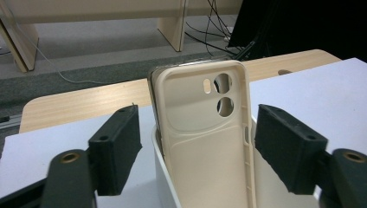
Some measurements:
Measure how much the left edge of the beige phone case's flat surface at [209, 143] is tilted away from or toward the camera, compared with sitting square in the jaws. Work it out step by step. Normal (right, down, forward): x=0.35, y=0.10, z=-0.93
Line between the fingertips: x=1.00, y=0.00, z=0.00
Result: toward the camera by 21 degrees
